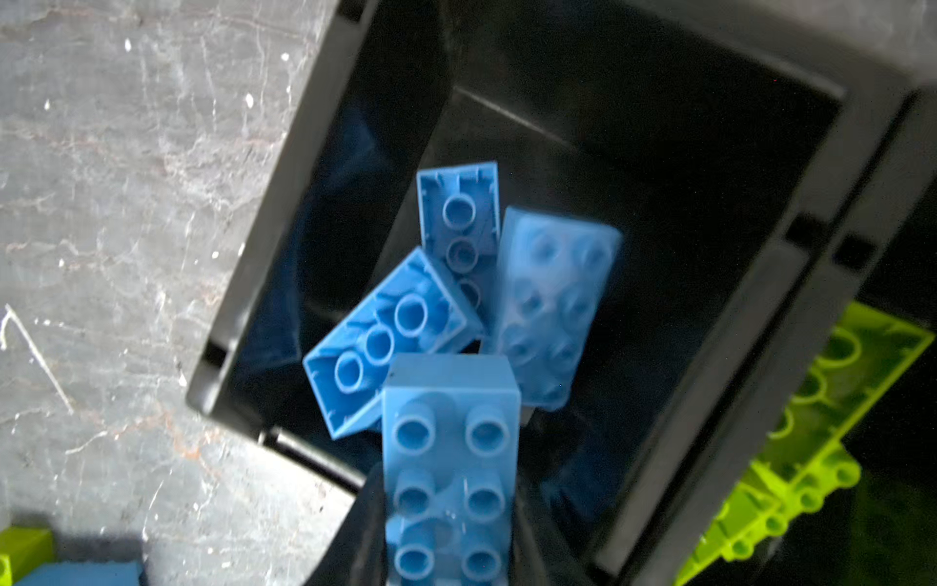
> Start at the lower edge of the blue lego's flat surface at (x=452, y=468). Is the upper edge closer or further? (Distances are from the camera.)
closer
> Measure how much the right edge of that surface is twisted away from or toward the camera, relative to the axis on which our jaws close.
toward the camera by 1°
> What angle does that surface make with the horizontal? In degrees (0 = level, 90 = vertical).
8°
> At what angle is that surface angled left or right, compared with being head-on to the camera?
0°
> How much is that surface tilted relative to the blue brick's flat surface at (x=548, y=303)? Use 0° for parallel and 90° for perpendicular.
4°
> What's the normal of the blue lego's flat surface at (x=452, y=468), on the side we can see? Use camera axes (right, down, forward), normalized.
[0.05, 0.14, -0.99]
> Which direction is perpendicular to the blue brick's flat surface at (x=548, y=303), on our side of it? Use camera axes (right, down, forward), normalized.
[0.01, 0.19, -0.98]
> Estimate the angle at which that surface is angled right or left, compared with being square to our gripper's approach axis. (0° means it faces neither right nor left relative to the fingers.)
left by 3°
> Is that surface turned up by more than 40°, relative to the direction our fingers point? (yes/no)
no
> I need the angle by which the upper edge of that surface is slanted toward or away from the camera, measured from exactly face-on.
toward the camera by 13°
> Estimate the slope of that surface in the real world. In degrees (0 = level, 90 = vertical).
8°
